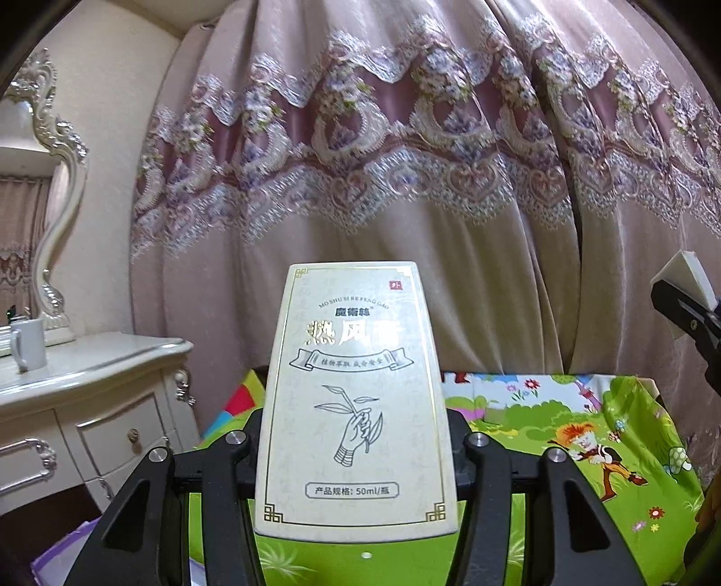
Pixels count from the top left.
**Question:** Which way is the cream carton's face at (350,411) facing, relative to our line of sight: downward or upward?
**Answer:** up

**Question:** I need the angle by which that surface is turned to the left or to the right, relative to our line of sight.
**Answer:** left by 3 deg

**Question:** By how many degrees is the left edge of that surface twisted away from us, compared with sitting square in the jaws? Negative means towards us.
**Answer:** 3

